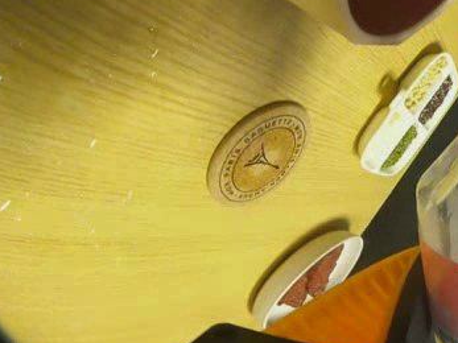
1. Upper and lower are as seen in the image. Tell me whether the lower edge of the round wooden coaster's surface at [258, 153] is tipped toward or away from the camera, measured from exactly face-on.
Away from the camera
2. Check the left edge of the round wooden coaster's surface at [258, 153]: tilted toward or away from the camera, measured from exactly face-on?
Toward the camera
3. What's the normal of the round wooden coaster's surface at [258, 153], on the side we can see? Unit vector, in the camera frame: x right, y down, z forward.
[0.62, 0.57, -0.54]
